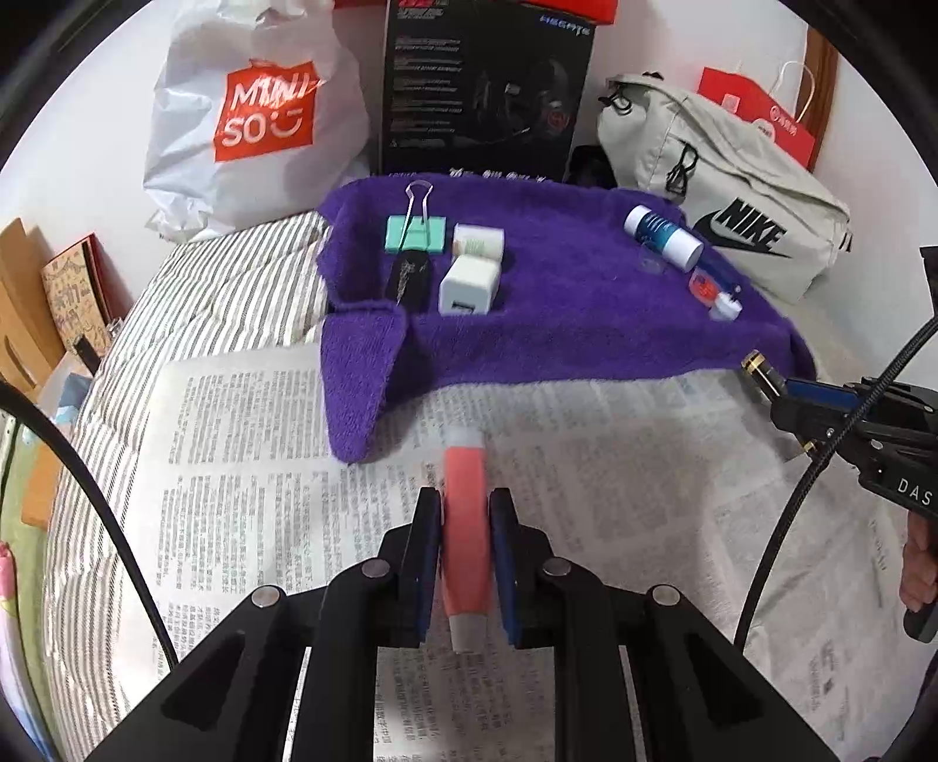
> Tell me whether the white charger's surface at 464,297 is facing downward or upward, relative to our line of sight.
down
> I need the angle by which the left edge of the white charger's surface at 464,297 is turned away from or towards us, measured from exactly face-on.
away by 15°
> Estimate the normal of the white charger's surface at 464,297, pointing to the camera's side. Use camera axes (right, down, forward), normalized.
[-0.22, 0.67, -0.71]
